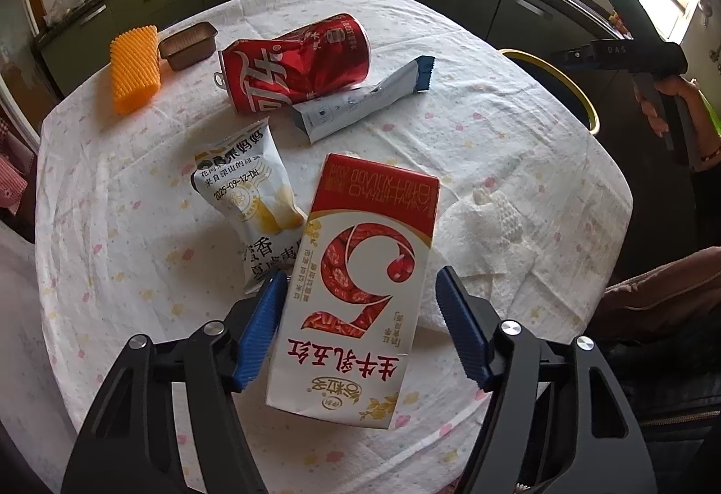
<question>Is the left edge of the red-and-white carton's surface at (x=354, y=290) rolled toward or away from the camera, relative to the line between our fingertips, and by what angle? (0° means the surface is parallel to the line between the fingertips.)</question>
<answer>4° toward.</answer>
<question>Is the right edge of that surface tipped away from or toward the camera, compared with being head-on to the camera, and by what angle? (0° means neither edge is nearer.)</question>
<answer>4° away.</answer>
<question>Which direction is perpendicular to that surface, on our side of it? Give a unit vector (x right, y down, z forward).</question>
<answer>x=0.09, y=-0.13, z=-0.99</answer>
